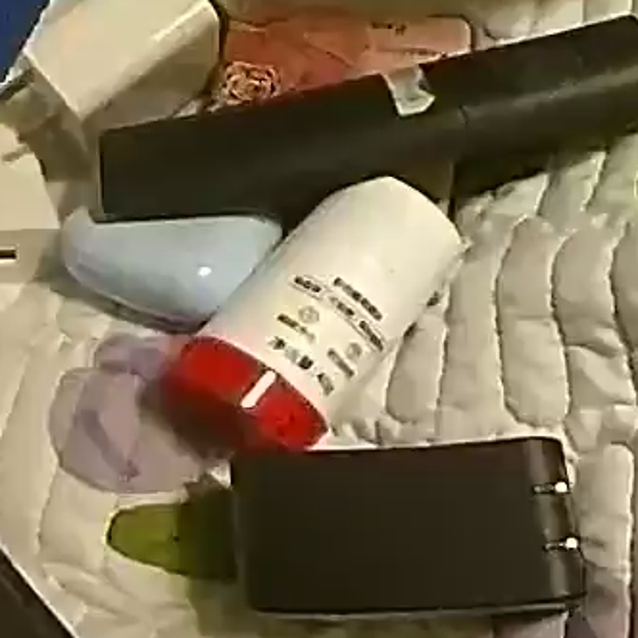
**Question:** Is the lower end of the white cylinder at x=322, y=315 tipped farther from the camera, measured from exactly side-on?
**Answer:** no

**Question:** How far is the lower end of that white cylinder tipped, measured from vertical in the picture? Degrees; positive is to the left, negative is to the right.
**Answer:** 39

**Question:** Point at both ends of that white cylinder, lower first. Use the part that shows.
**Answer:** x=223, y=434 and x=419, y=191

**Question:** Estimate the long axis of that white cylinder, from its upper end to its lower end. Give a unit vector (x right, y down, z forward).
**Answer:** x=-0.54, y=0.73, z=-0.41

